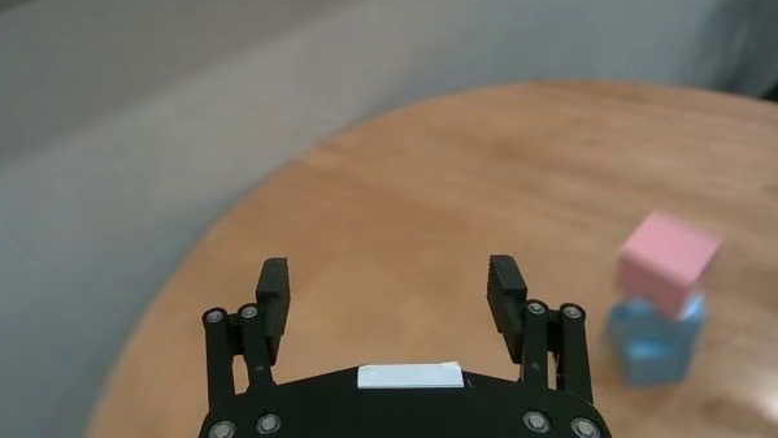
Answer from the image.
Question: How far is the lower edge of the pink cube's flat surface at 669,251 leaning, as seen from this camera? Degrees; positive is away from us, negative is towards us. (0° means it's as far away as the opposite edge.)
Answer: -41

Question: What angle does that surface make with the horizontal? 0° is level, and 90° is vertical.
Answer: 1°

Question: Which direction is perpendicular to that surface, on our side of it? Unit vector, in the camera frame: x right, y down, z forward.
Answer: [-0.15, -0.68, -0.72]

